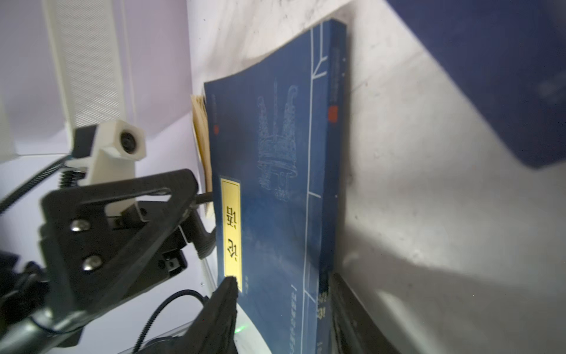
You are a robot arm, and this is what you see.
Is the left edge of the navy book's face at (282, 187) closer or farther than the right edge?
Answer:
farther
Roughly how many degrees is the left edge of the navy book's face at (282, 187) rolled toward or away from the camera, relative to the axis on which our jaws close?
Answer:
away by 51 degrees
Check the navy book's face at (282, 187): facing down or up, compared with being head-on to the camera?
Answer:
down
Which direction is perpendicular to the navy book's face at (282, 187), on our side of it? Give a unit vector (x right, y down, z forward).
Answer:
x=-0.76, y=0.13, z=-0.64
